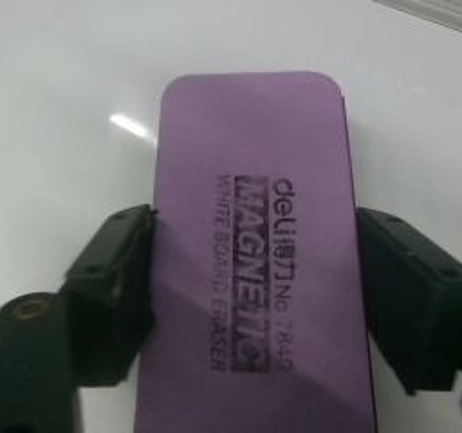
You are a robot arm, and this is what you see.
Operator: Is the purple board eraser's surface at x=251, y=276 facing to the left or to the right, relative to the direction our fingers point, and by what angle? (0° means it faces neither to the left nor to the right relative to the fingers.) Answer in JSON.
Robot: {"direction": "left", "degrees": 6}
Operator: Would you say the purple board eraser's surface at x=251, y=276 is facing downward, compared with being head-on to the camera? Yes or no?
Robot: no
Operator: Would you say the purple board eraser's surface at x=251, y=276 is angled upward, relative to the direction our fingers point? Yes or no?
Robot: yes
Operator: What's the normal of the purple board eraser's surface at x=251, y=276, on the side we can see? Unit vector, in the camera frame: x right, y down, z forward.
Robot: x=-0.03, y=-0.31, z=-0.95
